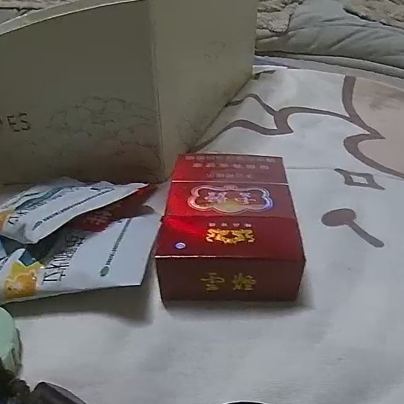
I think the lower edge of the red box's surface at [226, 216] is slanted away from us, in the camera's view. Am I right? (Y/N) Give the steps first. Normal (right, down, forward): [-0.02, -0.84, -0.54]
Result: N
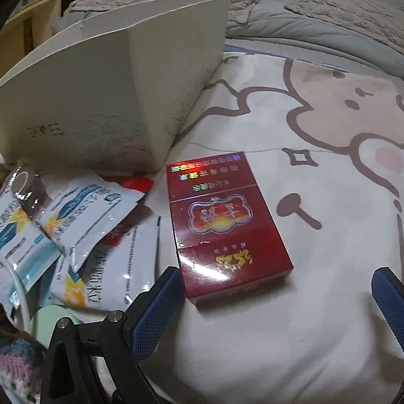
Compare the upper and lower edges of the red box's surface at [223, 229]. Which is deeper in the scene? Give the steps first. Normal (right, down, forward): [-0.08, -0.58, -0.81]
Result: Upper.
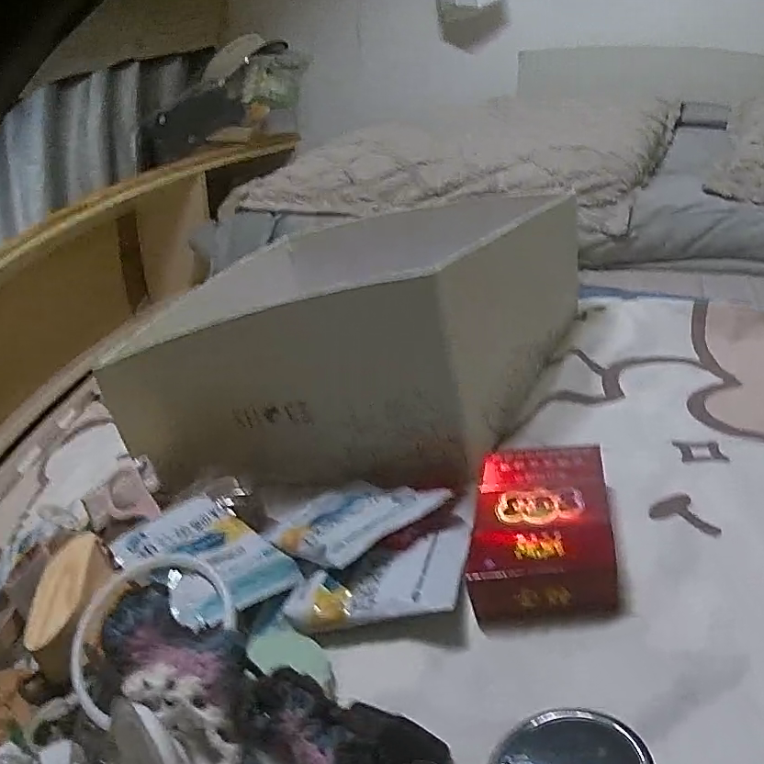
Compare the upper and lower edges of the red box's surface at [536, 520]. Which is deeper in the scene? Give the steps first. Normal (right, down, forward): [-0.22, -0.91, -0.35]
Result: Upper.
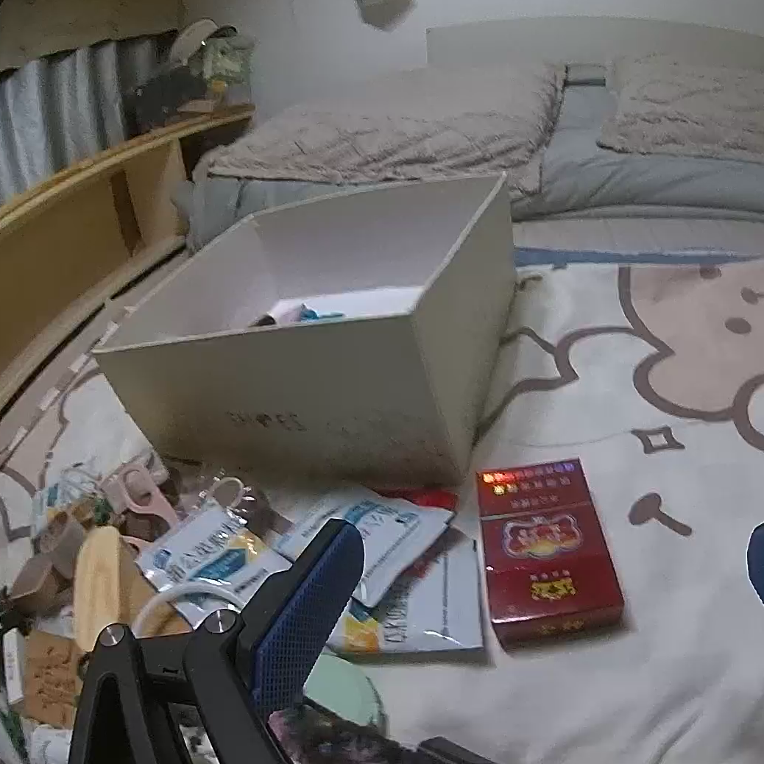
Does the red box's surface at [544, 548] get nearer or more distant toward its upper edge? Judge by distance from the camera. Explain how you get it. Normal (right, down, forward): [-0.27, -0.80, -0.54]
Result: More distant.
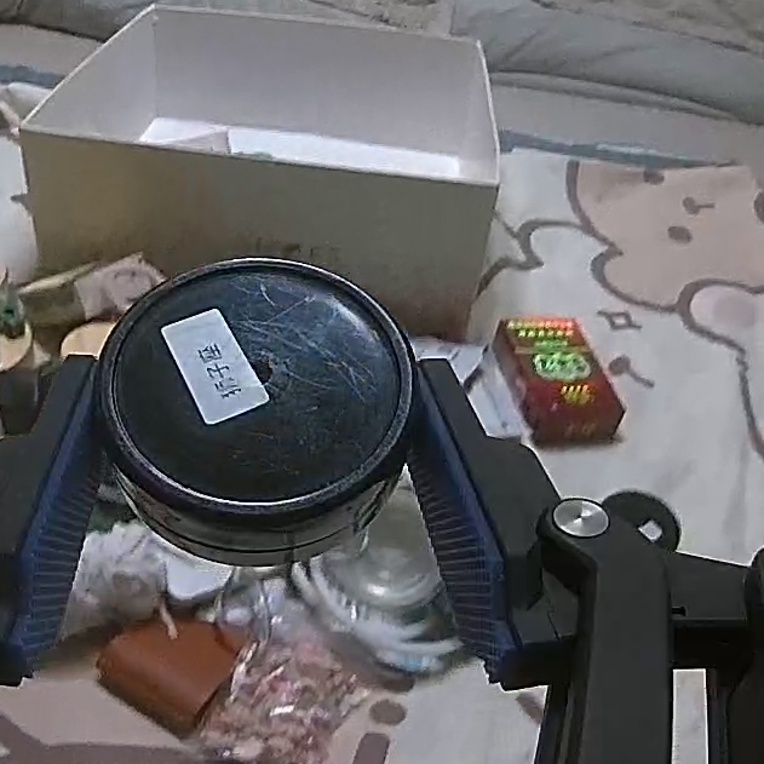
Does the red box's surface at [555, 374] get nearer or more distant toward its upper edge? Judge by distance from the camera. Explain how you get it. Normal (right, down, forward): [0.15, -0.73, -0.67]
Result: More distant.
